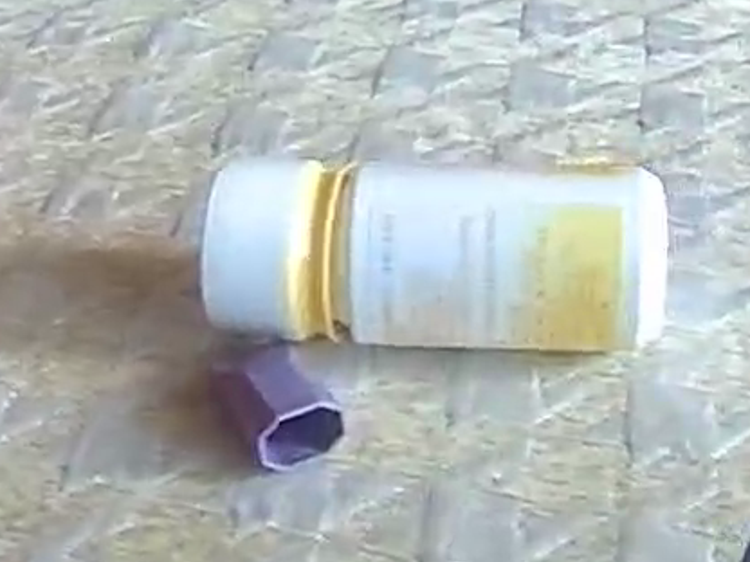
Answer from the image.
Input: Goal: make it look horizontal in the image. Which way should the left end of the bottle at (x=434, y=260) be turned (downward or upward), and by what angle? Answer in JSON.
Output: {"turn": "down", "degrees": 3}
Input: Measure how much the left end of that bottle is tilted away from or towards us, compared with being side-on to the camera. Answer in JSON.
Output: {"direction": "away", "degrees": 5}
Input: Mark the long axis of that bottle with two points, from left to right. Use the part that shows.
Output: (x=202, y=246) and (x=666, y=273)
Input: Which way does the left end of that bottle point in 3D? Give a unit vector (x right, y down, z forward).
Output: x=-0.99, y=-0.06, z=0.13
